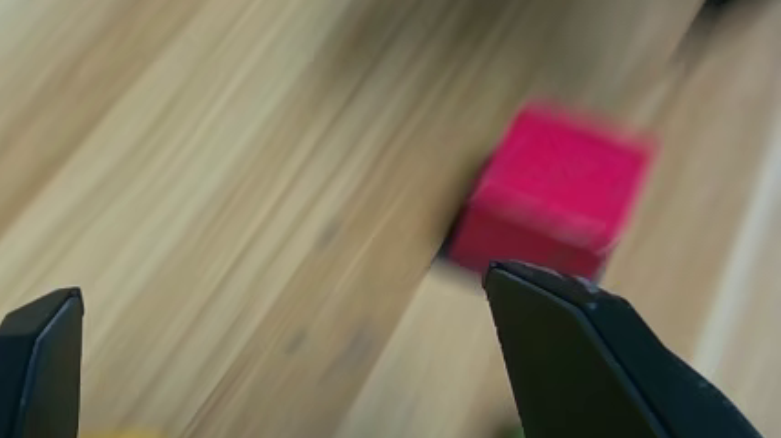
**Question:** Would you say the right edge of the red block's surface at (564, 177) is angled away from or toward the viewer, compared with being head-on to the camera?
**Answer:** away

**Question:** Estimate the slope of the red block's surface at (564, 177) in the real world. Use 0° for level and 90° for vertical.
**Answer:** 3°

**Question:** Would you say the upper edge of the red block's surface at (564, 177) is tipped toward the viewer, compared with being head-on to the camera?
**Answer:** no

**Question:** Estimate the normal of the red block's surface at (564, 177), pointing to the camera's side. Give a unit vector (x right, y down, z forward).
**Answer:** x=0.12, y=-0.53, z=-0.84

